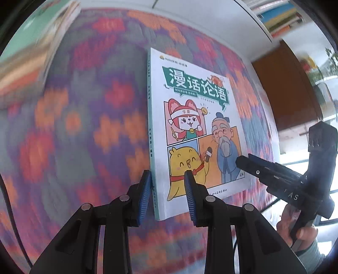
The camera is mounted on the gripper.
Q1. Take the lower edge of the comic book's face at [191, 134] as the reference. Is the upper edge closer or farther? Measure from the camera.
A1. Farther.

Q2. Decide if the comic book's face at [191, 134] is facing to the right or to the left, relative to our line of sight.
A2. Right.

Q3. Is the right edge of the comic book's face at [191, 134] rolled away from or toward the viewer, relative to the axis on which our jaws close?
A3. Away.

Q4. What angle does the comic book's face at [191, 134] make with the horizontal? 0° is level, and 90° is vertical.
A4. 2°.

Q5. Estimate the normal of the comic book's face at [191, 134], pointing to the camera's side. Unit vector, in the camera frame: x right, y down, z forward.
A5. (0.44, -0.23, -0.87)

